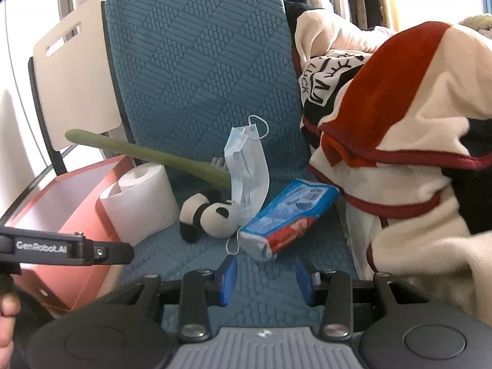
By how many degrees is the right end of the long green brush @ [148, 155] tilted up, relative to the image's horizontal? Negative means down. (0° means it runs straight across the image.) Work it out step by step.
Ends: right [233, 178]; left [65, 132]
Result: -15
